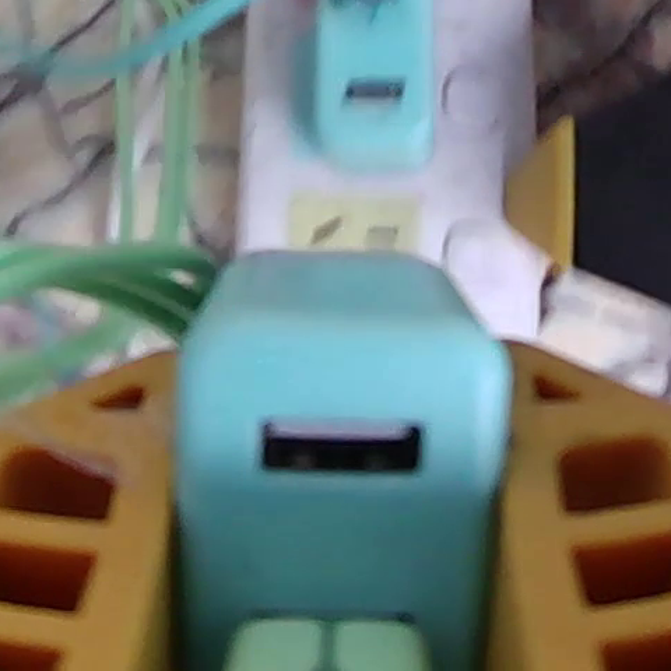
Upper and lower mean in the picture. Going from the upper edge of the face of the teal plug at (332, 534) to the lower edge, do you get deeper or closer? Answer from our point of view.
Deeper.
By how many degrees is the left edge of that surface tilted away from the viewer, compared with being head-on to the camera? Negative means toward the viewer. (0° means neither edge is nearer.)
0
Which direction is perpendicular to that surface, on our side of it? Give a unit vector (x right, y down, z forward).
x=0.01, y=0.22, z=-0.98
